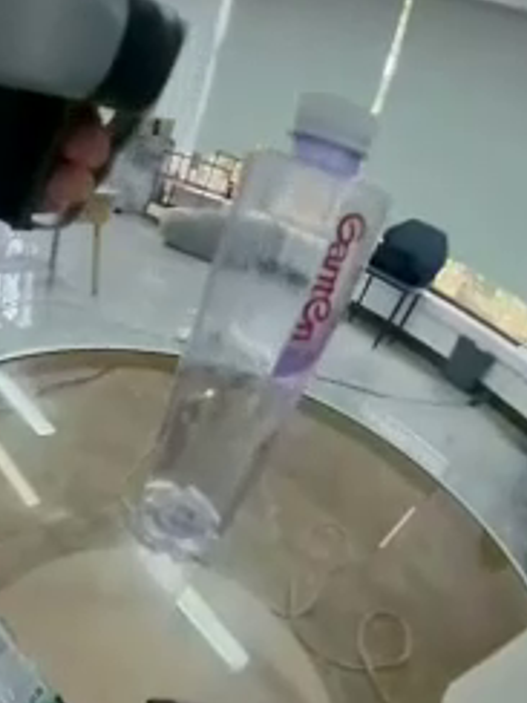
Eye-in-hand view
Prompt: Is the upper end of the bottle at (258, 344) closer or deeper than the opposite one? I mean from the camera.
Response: closer

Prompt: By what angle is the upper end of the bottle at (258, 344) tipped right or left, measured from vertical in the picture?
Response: right by 23 degrees

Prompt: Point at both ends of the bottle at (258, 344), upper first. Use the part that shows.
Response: (350, 101) and (160, 553)

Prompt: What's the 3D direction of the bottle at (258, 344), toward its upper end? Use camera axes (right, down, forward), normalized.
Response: x=0.37, y=-0.84, z=-0.39

